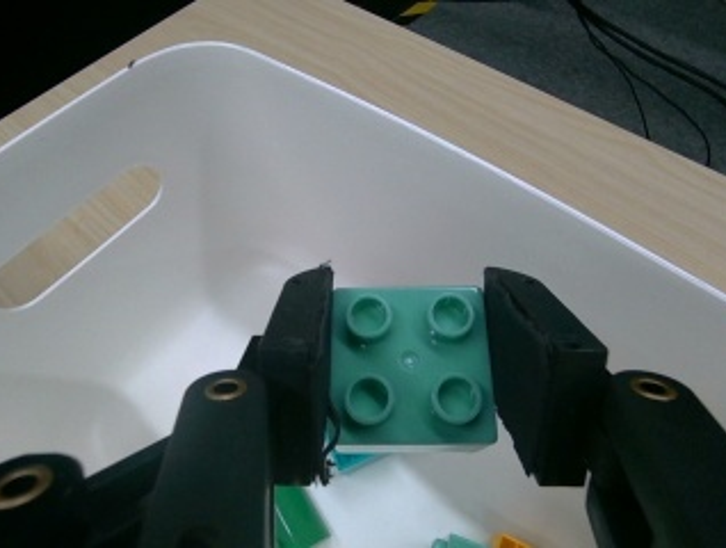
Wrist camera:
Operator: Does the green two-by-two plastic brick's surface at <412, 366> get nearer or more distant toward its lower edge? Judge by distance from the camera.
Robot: Nearer
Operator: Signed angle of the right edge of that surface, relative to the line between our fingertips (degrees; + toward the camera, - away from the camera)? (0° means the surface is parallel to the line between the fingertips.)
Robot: 2
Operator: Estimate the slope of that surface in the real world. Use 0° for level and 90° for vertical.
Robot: 6°
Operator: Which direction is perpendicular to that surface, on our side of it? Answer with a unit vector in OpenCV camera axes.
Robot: x=-0.02, y=-0.42, z=-0.91
